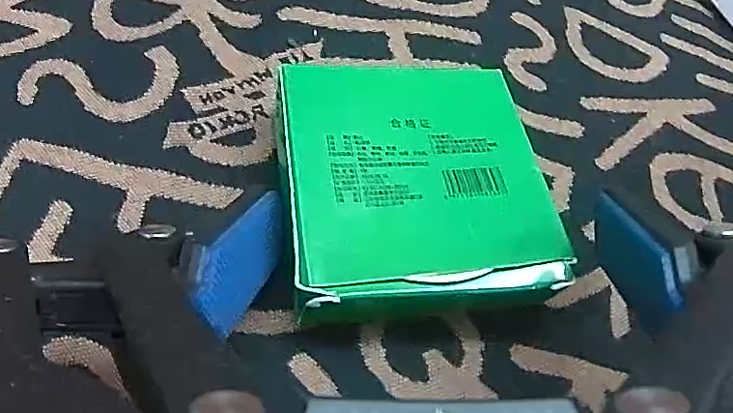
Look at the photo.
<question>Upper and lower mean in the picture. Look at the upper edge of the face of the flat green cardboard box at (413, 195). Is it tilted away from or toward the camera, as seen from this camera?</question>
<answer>Away</answer>
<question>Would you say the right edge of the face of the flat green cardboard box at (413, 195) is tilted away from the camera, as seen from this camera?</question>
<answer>Yes</answer>
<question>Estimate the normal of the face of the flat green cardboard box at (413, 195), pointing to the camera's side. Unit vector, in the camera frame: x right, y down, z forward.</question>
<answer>(0.16, -0.53, -0.83)</answer>
